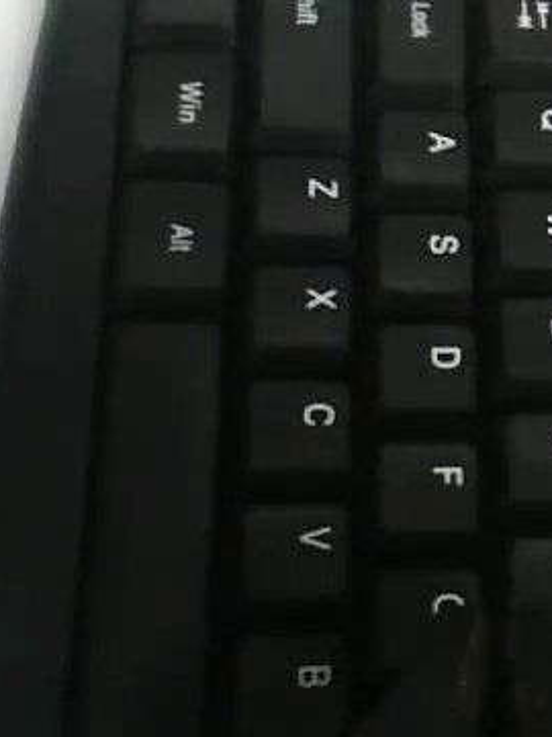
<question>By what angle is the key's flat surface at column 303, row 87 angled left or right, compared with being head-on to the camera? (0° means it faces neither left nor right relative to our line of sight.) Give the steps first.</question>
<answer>Normal (right, down, forward): (-0.08, -0.36, -0.93)
Result: left by 3°</answer>
